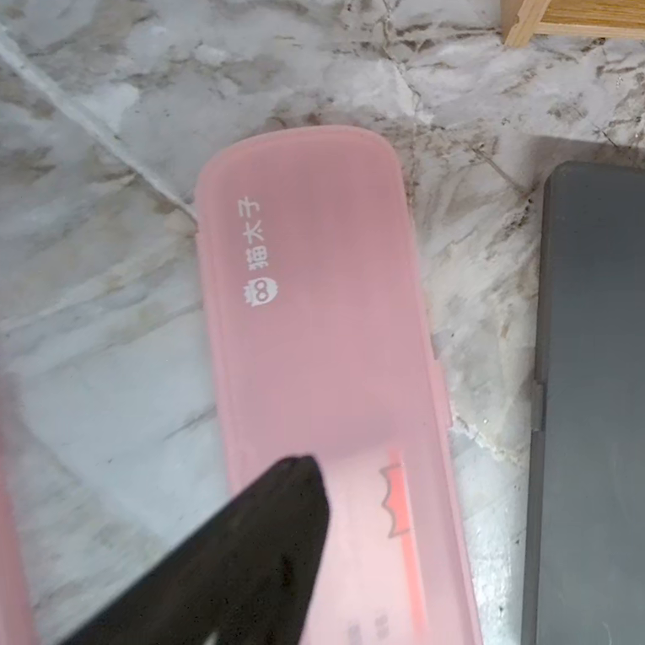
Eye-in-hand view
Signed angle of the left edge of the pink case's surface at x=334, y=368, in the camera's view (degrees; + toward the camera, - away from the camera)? -3
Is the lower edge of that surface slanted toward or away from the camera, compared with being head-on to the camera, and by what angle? 6 deg away from the camera.
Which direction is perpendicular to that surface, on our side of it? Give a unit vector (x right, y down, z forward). [-0.07, 0.04, -1.00]
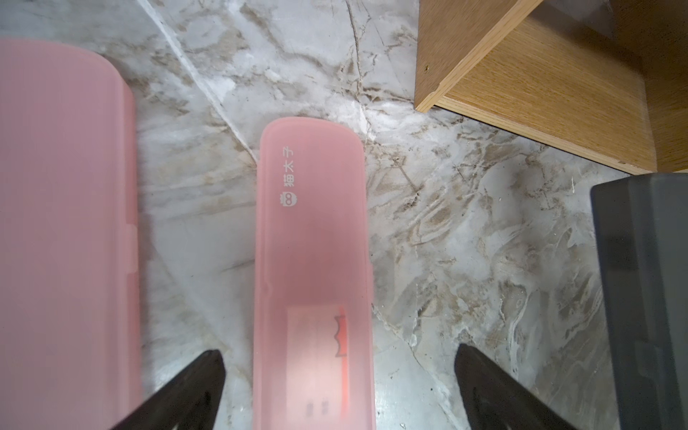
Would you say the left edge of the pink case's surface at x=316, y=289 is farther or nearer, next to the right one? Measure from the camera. Nearer.
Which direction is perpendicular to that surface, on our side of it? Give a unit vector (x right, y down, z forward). [0.30, -0.16, -0.94]
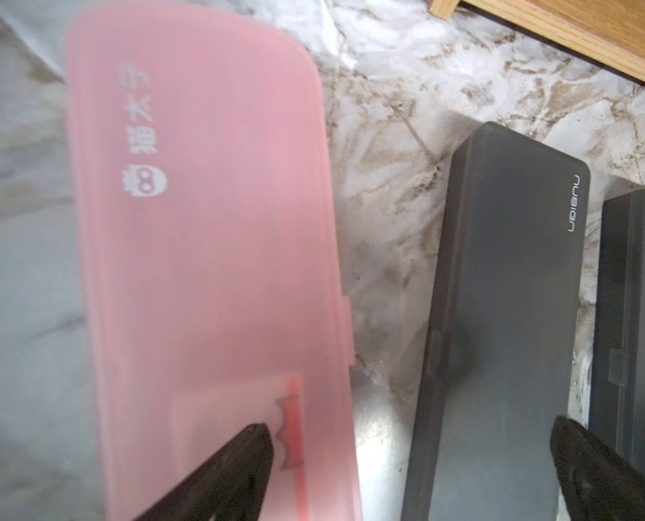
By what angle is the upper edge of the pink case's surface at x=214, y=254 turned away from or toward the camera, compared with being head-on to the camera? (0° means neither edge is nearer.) 4 deg away from the camera.
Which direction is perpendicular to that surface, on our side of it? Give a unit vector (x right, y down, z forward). [0.10, -0.06, -0.99]
